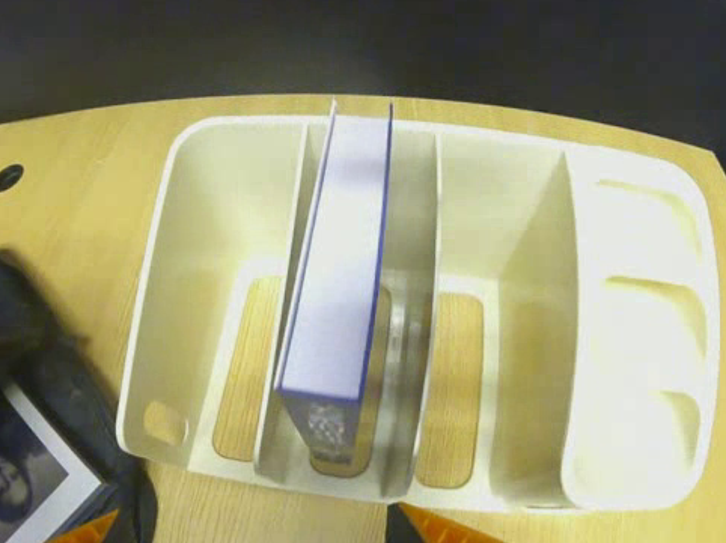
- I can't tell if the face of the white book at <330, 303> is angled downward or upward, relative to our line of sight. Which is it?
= Up.
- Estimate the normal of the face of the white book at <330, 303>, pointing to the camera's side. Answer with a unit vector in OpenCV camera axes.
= (0.16, -0.55, -0.82)
